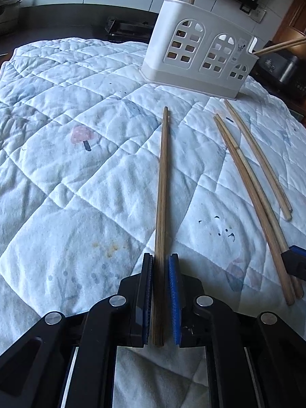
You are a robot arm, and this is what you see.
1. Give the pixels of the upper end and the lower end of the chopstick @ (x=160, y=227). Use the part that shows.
(x=165, y=106) and (x=156, y=346)
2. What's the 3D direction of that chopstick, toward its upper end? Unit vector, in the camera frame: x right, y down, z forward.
[0.06, -0.81, 0.58]
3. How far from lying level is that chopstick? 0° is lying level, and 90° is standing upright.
1 degree
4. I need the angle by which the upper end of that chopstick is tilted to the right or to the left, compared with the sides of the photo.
right by 2 degrees
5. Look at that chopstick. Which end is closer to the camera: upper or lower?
lower
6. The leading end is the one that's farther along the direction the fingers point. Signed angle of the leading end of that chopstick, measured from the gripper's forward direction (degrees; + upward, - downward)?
40
